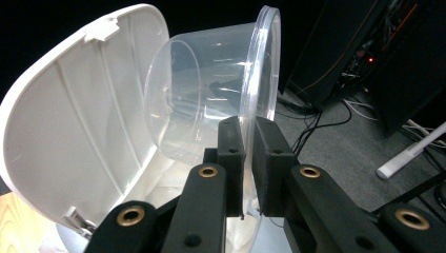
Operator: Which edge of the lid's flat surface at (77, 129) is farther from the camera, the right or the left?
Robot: the right edge
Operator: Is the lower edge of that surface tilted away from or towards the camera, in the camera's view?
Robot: away from the camera
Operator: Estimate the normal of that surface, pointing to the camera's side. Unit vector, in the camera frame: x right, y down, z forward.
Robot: [0.96, 0.28, -0.09]
